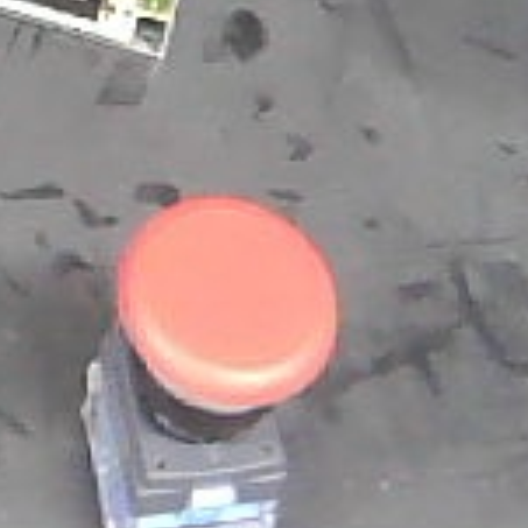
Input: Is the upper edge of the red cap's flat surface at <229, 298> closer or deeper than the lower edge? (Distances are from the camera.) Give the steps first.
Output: Normal (right, down, forward): [0.15, -0.48, -0.87]
Result: Deeper.
